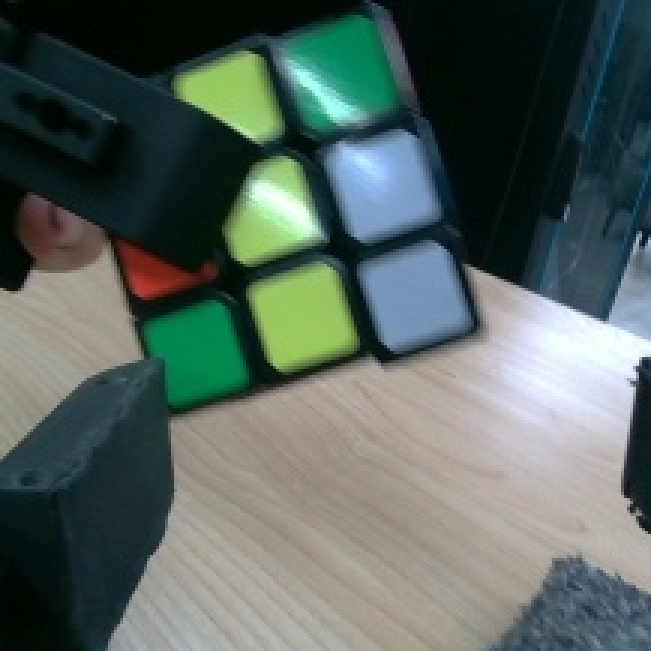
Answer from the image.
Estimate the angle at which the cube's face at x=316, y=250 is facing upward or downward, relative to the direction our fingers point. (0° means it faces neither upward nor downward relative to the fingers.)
Up by 10 degrees.
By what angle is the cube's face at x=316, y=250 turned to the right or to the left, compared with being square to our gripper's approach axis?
Left by 3 degrees.
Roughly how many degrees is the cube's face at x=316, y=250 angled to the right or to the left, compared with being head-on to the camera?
Left by 5 degrees.
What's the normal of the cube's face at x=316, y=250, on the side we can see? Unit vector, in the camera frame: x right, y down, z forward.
x=-0.08, y=0.08, z=-0.99
